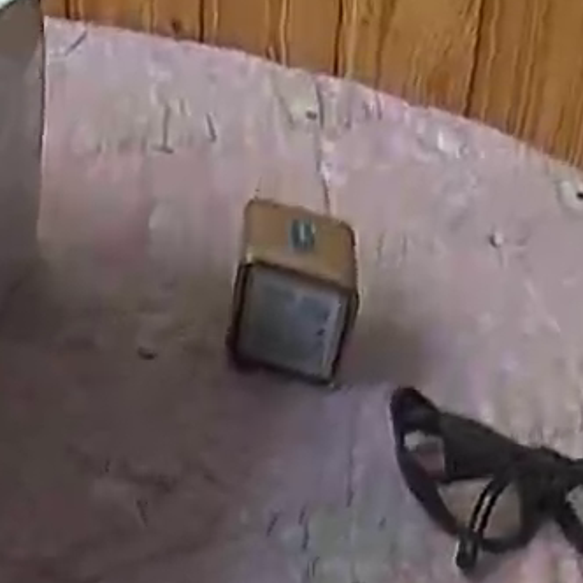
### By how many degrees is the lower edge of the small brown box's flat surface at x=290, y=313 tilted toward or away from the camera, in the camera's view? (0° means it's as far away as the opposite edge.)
away by 30 deg

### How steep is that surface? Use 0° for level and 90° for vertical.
89 deg

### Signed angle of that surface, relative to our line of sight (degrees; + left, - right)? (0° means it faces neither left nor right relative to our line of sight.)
3

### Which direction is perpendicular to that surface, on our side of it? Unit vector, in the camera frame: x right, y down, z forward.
[-0.04, 0.48, -0.88]

